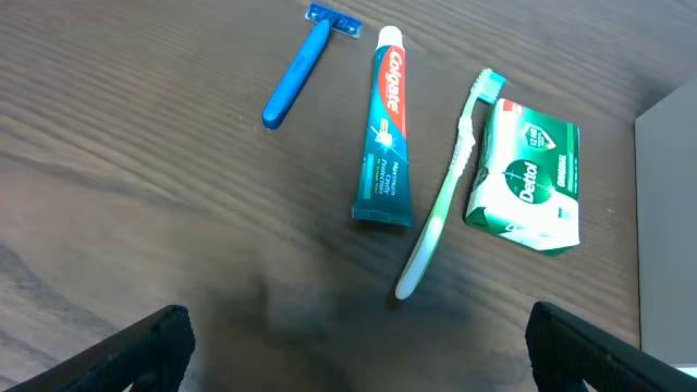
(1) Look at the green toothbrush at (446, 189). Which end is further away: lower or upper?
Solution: the upper end
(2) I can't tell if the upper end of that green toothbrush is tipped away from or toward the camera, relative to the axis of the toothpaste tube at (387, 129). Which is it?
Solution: away from the camera
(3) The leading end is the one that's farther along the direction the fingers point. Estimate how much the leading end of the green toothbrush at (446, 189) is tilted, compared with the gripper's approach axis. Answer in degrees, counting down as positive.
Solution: -32
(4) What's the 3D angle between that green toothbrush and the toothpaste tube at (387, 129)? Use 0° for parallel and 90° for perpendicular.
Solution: 22 degrees
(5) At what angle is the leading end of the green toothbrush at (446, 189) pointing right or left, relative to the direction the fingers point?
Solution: 26 degrees right
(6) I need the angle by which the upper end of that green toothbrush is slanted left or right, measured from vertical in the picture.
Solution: 19 degrees right
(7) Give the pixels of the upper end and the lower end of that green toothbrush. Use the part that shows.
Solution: (486, 68) and (407, 302)
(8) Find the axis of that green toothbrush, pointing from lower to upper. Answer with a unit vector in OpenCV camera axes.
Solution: x=0.40, y=-0.78, z=0.49
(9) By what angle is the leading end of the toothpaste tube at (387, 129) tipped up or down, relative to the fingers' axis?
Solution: 42 degrees up
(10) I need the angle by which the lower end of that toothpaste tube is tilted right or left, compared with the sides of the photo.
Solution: 2 degrees left
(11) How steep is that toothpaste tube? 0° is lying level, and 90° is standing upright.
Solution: 6 degrees
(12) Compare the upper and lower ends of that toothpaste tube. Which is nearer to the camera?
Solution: the lower end
